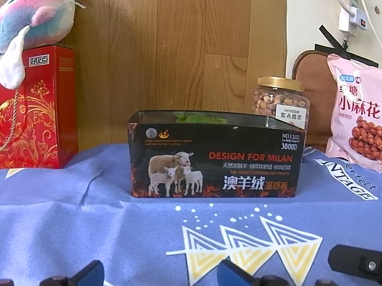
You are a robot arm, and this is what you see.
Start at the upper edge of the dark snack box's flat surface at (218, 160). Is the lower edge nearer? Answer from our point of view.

No.

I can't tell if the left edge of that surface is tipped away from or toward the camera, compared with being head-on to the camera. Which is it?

Toward.

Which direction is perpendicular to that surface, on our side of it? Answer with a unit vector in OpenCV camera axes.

x=0.12, y=0.22, z=-0.97

